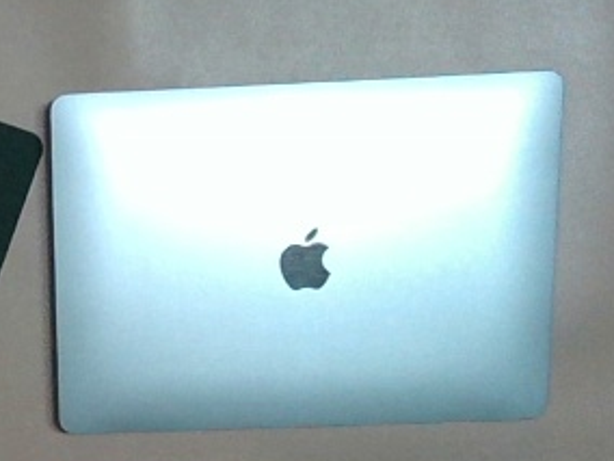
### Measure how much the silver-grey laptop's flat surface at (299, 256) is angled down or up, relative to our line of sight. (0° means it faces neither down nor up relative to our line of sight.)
down by 3°

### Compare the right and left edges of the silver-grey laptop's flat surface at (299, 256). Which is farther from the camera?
right

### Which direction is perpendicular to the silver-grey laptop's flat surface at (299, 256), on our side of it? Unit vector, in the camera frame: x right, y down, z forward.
[0.35, 0.02, -0.94]

